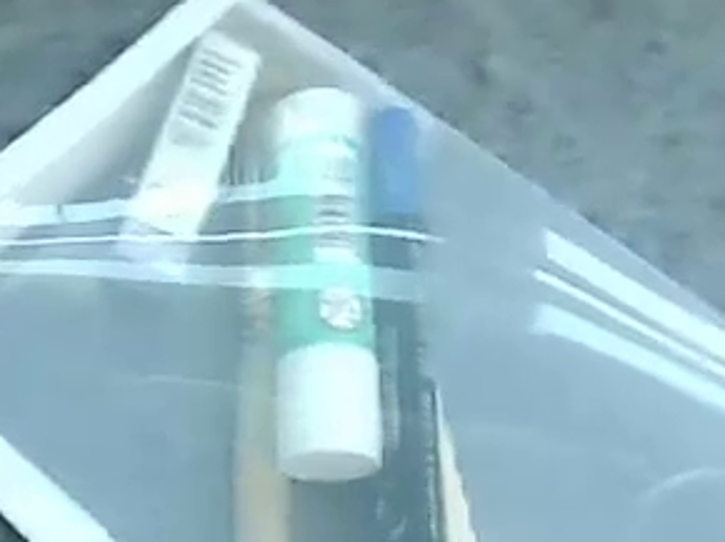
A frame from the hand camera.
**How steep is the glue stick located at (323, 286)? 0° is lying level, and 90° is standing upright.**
1°

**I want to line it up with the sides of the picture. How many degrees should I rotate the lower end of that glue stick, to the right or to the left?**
turn it to the left by 2°

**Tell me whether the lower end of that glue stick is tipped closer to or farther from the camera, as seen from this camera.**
closer to the camera

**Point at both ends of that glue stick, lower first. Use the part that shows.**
(332, 480) and (316, 88)

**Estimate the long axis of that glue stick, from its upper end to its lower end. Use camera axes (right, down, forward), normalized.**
(0.06, 0.89, -0.46)

